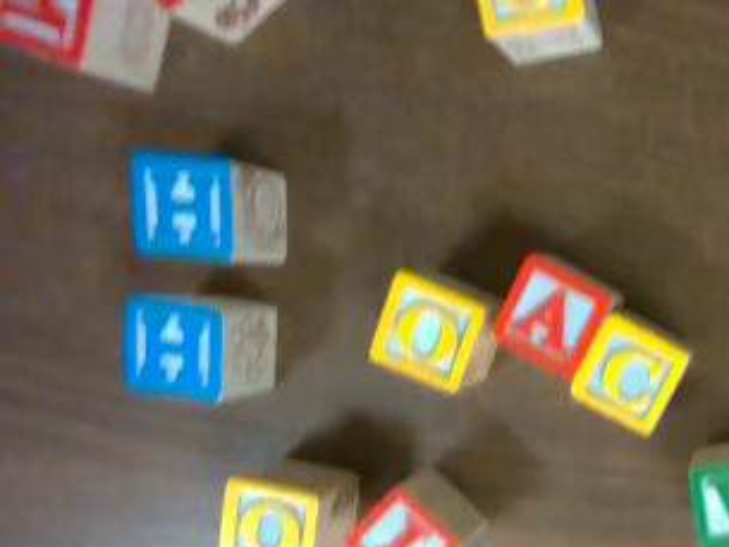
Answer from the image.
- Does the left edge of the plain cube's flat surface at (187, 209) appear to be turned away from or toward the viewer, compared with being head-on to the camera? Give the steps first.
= Normal (right, down, forward): x=-0.41, y=-0.02, z=-0.91
Result: Away from the viewer
